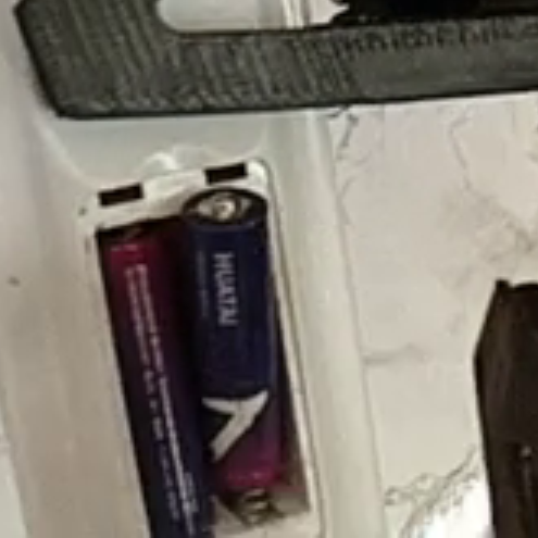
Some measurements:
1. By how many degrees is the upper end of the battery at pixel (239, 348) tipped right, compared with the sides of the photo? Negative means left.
-5
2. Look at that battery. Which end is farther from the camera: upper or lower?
lower
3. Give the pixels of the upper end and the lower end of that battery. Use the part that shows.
(224, 187) and (253, 510)
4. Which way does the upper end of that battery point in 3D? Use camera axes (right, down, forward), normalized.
x=-0.08, y=-0.94, z=-0.32
